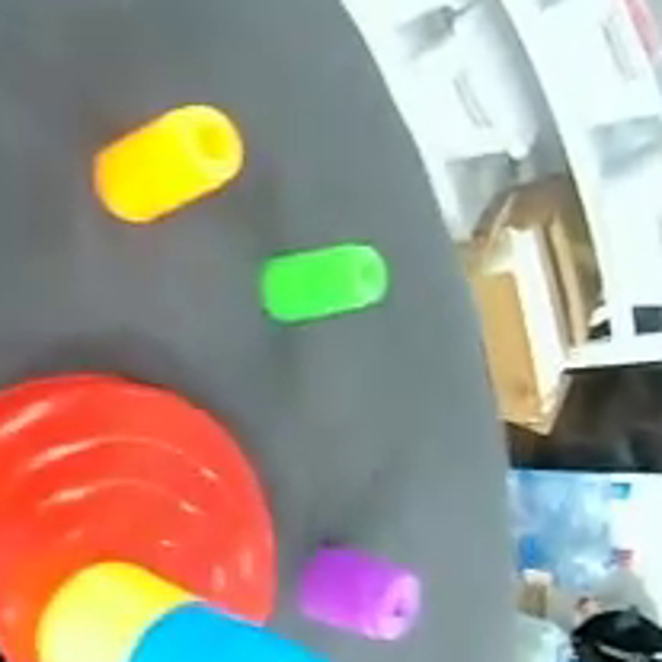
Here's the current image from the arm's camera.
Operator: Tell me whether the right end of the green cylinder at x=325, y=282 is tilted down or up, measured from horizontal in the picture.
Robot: Up
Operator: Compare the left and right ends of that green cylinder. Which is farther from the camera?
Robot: Left
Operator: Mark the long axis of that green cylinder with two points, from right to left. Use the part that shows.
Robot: x=387, y=270 and x=262, y=293
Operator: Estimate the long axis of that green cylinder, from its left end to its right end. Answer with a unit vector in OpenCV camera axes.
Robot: [0.88, -0.10, -0.46]
